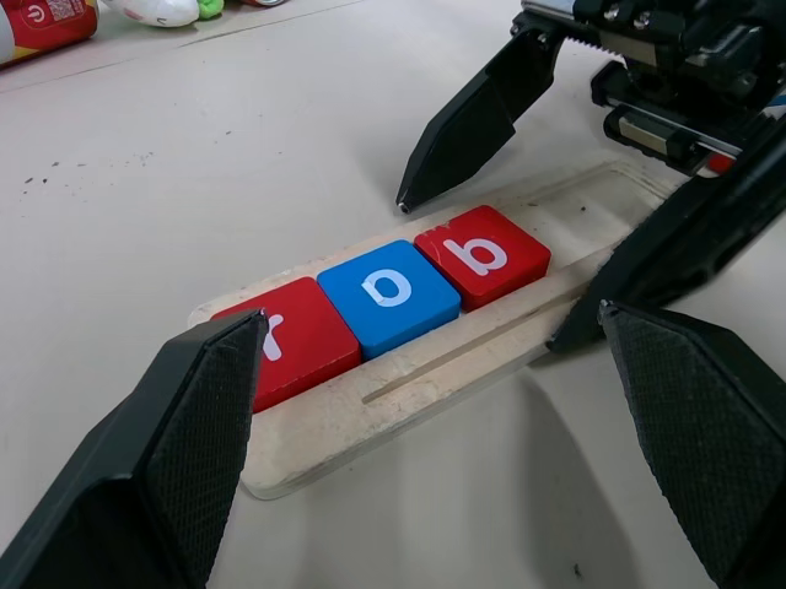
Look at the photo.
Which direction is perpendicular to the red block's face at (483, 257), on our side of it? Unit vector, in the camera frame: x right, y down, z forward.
x=0.00, y=-0.68, z=-0.73

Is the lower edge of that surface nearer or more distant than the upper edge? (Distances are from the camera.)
Nearer

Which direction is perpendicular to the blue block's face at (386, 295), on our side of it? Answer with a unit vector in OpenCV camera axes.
x=-0.02, y=-0.67, z=-0.74

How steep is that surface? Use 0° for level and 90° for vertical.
1°

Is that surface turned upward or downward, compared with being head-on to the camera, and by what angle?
Up by 42°

